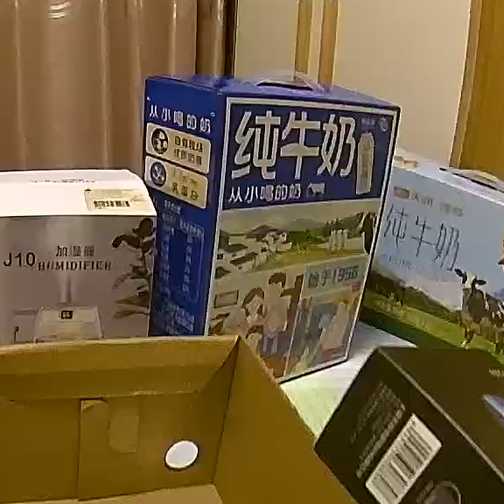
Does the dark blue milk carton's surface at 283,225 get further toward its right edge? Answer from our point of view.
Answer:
yes
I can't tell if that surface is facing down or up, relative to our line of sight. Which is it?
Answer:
down
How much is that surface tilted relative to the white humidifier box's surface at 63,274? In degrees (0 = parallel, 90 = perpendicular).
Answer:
25°
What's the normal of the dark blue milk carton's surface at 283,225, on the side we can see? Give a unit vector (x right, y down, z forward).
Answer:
(0.68, 0.34, -0.66)
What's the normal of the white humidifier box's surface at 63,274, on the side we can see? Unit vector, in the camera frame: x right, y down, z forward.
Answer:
(0.31, 0.36, -0.88)
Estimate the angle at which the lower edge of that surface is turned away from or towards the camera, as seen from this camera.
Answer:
away from the camera by 23°
